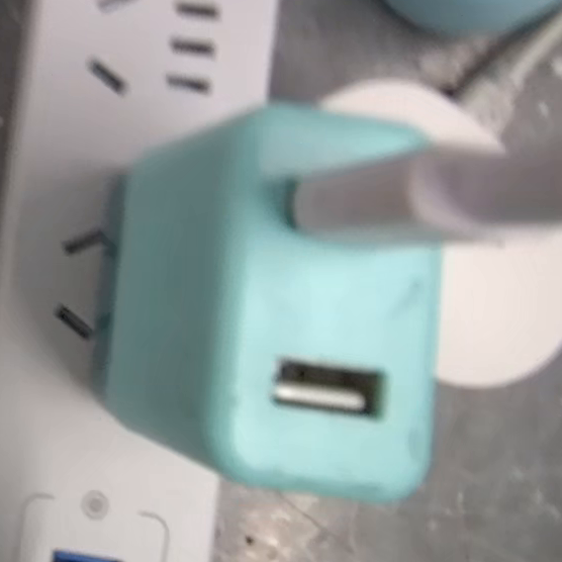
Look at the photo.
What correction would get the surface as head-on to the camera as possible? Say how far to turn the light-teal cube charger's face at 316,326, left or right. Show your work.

Normal (right, down, forward): [0.43, 0.05, -0.90]
Result: turn it 28° left

